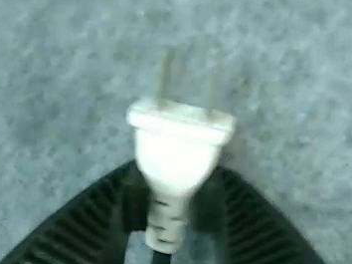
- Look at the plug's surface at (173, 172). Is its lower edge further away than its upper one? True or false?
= true
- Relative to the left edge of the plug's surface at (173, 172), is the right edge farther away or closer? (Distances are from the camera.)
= closer
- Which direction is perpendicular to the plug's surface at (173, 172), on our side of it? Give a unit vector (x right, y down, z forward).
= [-0.28, 0.38, -0.88]
